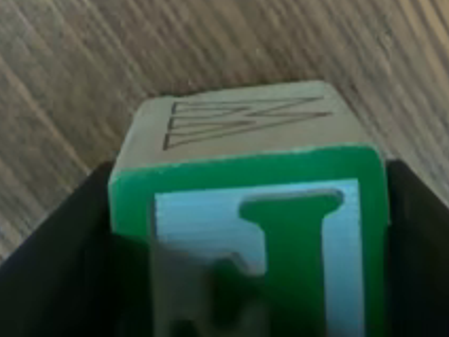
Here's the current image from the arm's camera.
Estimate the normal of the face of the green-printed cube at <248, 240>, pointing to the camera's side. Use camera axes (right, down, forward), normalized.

x=0.04, y=0.40, z=-0.92

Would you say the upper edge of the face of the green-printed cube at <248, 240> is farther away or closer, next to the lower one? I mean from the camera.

Closer

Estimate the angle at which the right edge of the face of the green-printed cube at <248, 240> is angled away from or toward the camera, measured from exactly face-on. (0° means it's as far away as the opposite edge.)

5 degrees away from the camera

